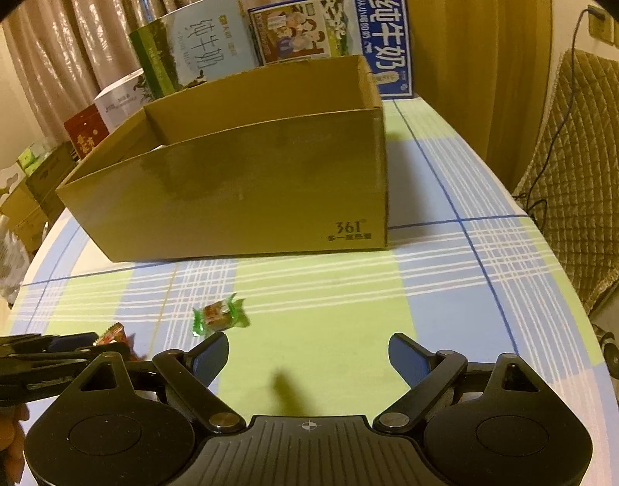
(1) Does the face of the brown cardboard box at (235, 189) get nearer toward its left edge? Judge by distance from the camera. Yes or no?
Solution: no
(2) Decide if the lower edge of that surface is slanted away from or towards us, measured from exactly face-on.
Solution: away
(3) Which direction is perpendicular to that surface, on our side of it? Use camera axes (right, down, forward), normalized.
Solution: x=-0.09, y=0.75, z=-0.66
